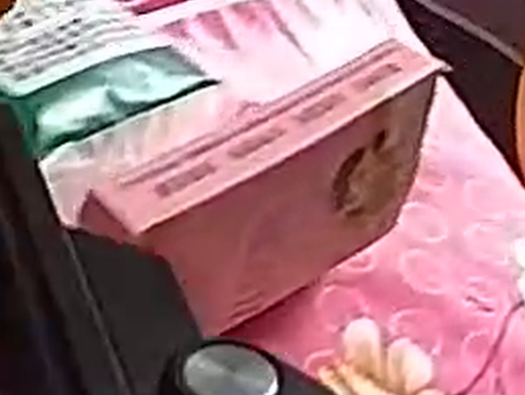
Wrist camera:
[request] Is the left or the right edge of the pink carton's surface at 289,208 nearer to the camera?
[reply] The left edge.
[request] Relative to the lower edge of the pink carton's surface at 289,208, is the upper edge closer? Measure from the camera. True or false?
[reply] True.
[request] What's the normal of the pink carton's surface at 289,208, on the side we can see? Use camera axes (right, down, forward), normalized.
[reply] (0.68, 0.54, -0.49)
